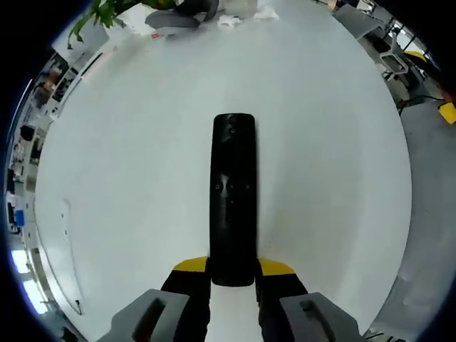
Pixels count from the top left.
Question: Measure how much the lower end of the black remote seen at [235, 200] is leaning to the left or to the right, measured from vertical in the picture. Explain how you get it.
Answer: Ends: lower [233, 286]; upper [237, 113]
Result: 1° left.

